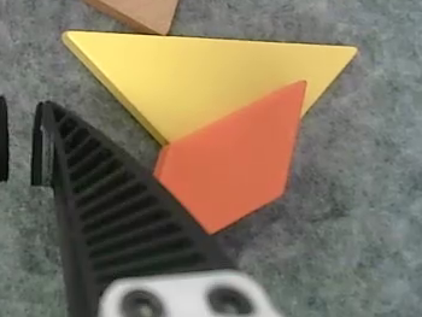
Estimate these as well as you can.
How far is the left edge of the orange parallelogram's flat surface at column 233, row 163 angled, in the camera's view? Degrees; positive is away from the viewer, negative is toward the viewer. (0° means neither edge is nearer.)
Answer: -25
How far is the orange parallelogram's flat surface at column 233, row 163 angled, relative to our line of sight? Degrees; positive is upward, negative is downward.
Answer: 7
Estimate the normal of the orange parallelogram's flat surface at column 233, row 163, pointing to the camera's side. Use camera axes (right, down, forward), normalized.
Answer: [0.38, -0.12, -0.92]
